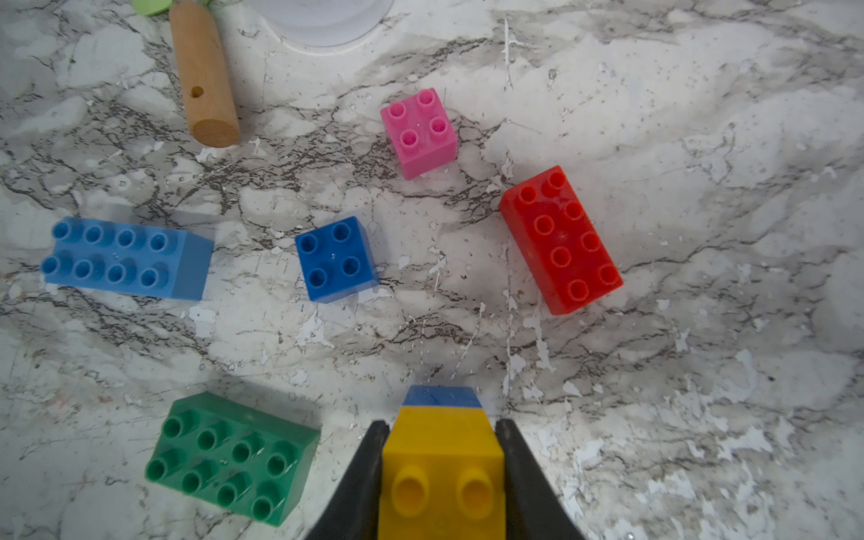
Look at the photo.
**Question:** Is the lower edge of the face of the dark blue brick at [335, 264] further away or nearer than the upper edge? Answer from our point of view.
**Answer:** nearer

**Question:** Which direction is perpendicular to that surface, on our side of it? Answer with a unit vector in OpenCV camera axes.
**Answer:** x=-0.01, y=-0.19, z=-0.98

